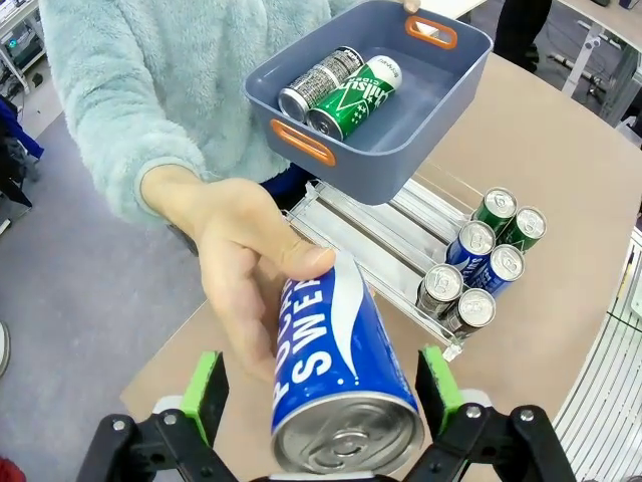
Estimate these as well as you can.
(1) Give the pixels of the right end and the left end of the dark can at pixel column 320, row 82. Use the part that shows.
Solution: column 357, row 52 and column 283, row 113
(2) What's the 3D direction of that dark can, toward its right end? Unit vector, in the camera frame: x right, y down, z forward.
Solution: x=0.63, y=-0.72, z=0.29
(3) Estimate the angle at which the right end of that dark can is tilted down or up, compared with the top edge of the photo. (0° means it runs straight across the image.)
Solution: up by 39 deg
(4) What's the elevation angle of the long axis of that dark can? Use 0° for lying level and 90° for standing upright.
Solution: 1 deg
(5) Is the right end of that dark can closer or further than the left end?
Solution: further
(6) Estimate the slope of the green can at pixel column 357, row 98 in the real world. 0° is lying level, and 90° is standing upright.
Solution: 1 deg
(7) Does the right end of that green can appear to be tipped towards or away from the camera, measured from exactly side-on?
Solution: away from the camera
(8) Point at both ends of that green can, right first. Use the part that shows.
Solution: column 395, row 62 and column 318, row 134
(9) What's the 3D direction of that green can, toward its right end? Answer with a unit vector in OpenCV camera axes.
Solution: x=0.63, y=-0.73, z=0.25
